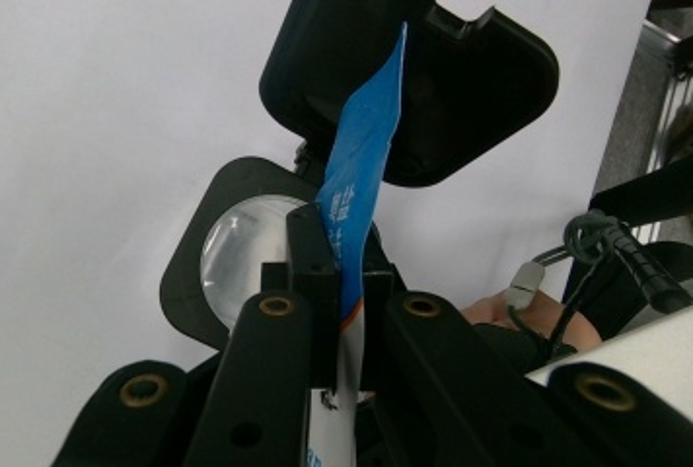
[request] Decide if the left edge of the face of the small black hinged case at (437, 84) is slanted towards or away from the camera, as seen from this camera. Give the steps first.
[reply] Normal (right, down, forward): x=-0.33, y=0.83, z=-0.45
Result: away
